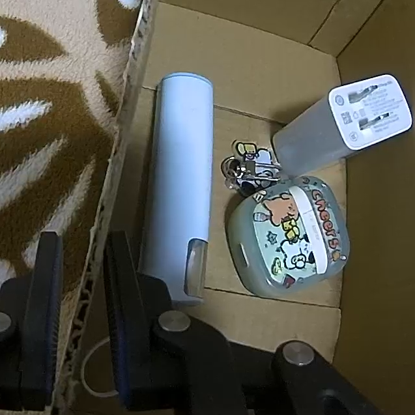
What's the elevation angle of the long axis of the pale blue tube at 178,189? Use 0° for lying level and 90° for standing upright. 1°
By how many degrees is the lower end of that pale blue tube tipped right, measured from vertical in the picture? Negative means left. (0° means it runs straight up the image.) -3
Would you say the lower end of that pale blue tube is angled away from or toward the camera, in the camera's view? Toward the camera
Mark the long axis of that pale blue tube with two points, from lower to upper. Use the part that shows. 168,304 and 182,73
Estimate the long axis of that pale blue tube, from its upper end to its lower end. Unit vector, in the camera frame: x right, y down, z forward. x=-0.03, y=0.95, z=-0.32
